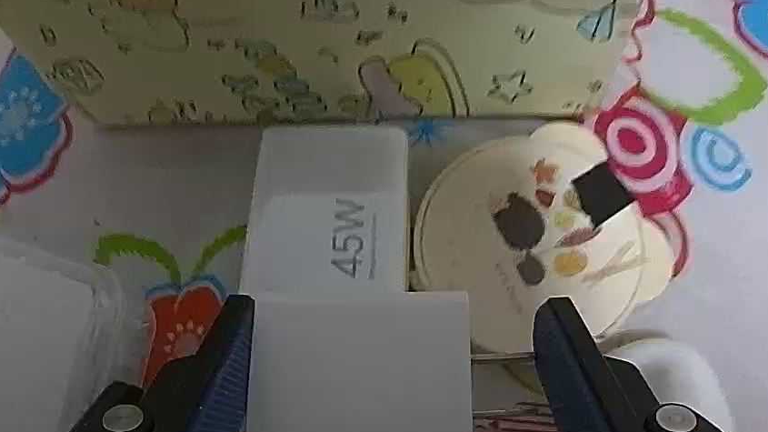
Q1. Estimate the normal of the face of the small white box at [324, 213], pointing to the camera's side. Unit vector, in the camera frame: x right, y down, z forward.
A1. [-0.08, -0.41, -0.91]

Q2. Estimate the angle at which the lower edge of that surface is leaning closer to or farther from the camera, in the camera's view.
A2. 25 deg closer

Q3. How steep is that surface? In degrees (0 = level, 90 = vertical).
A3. 1 deg

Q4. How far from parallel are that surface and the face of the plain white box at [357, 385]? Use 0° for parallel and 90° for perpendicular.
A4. 2 deg

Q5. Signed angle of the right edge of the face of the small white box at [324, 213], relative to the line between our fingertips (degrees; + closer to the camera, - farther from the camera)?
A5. 3

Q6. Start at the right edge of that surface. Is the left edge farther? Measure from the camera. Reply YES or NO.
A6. YES

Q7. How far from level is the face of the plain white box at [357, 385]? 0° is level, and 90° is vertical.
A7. 0 deg

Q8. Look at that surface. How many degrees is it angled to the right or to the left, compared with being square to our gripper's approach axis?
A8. 3 deg left

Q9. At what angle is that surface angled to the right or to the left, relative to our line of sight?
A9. 6 deg left

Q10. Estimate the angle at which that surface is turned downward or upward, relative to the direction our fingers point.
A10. 44 deg up

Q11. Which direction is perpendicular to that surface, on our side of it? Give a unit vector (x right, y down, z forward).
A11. [-0.06, -0.40, -0.91]

